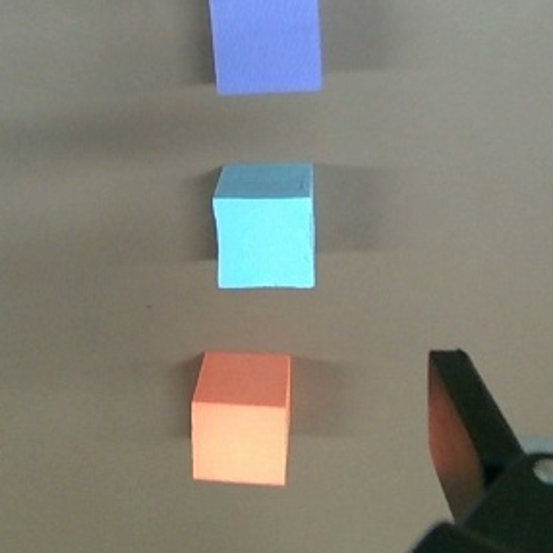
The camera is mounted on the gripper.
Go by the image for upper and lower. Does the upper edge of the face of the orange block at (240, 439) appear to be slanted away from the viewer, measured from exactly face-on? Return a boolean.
false
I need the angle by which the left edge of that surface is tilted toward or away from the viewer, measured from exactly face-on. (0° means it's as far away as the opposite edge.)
away by 6°
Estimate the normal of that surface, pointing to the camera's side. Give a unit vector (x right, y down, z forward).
(-0.04, 0.42, -0.90)
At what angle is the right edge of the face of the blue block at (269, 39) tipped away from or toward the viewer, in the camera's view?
toward by 4°
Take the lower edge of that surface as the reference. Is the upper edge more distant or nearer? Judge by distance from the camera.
nearer
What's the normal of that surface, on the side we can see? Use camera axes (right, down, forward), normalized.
(-0.06, 0.50, -0.87)
